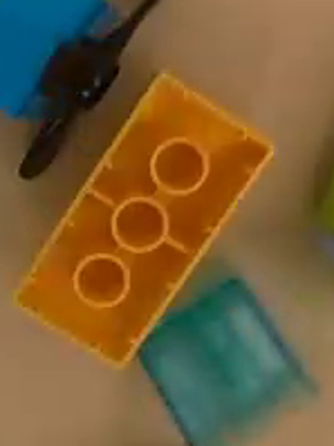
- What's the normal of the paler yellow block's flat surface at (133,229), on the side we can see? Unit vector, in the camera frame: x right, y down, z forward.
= (0.05, 0.24, -0.97)
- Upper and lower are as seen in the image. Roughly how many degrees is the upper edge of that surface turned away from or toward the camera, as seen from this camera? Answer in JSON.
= {"direction": "toward", "degrees": 14}
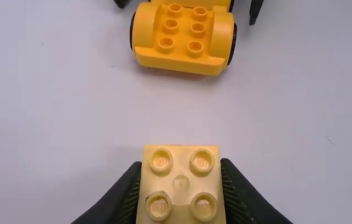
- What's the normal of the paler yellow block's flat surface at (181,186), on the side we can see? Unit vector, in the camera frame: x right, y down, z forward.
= (-0.01, -0.49, -0.87)
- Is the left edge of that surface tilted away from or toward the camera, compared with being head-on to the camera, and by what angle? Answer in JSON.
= {"direction": "toward", "degrees": 1}
